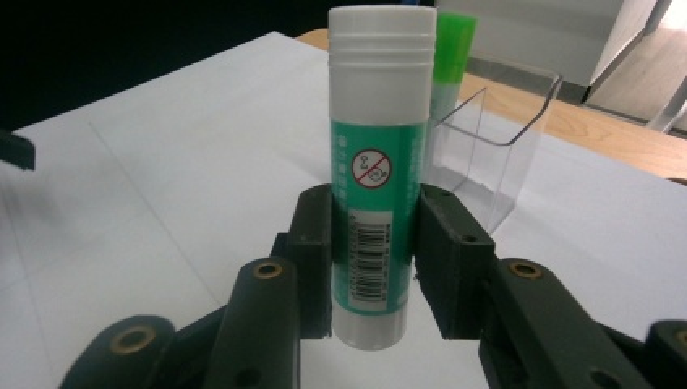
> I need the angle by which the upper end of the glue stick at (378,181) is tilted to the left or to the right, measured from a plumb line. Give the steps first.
Ends: upper (385,5); lower (371,349)
Axis, lower to upper (right, down, forward): (0.00, -0.93, -0.36)
Up: (-0.08, -0.71, -0.70)
Result: 4° to the right
